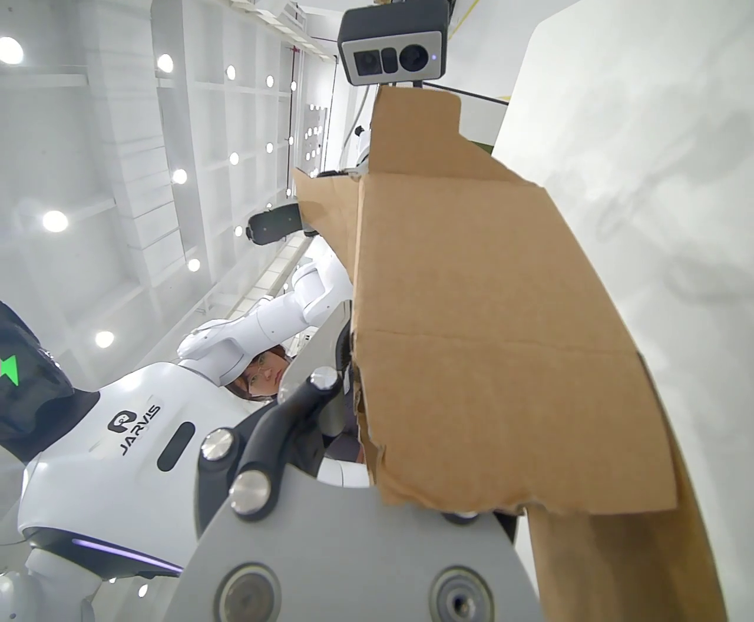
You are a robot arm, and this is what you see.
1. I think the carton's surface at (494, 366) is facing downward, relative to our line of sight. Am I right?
no
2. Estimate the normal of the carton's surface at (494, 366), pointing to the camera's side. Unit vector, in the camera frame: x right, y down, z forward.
x=0.06, y=-0.54, z=-0.84
